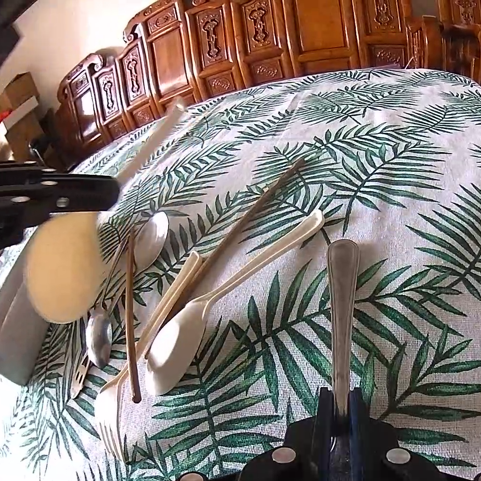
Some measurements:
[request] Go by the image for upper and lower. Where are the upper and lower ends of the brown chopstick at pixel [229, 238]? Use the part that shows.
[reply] [304, 158] and [164, 326]
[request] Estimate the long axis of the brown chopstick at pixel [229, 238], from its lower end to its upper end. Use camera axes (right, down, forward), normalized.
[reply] [0.56, -0.69, 0.46]
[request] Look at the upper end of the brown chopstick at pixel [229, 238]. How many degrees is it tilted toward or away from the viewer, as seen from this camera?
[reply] away from the viewer by 30°
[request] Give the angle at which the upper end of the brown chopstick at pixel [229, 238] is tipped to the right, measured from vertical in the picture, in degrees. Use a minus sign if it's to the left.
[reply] 40
